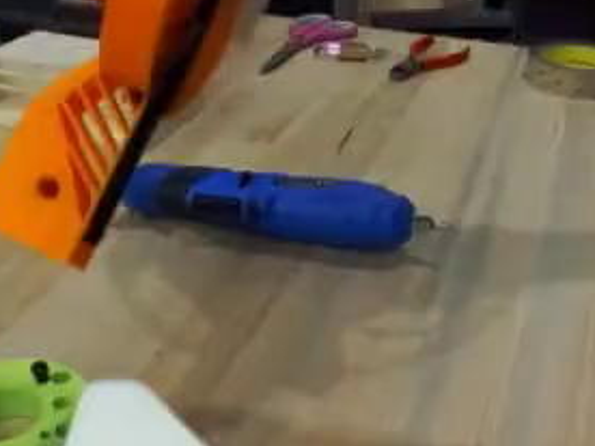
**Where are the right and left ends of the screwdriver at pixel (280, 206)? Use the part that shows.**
(436, 228) and (125, 185)

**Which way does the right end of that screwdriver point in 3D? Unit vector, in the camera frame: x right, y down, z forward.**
x=0.96, y=0.14, z=-0.26

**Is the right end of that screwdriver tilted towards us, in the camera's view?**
Yes.

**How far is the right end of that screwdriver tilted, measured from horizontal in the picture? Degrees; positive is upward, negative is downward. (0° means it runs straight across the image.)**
-8

